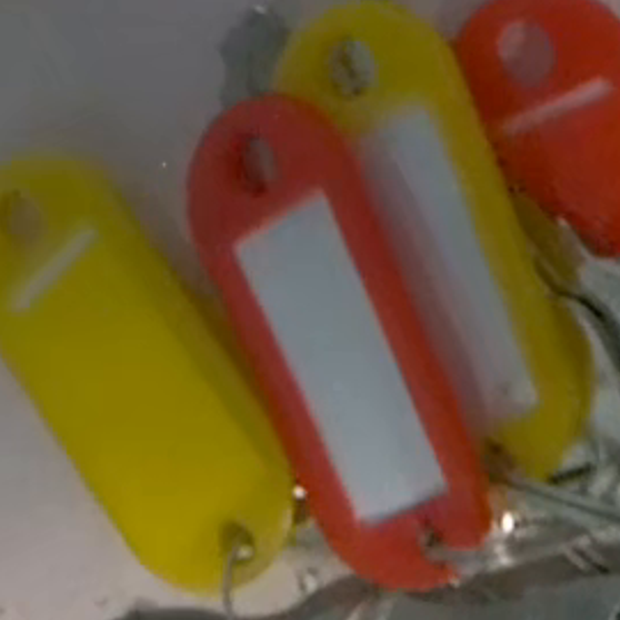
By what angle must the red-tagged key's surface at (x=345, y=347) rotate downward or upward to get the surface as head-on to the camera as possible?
turn it 19° up
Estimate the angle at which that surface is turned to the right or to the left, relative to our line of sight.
25° left
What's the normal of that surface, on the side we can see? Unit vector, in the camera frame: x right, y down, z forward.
[-0.42, 0.28, -0.86]
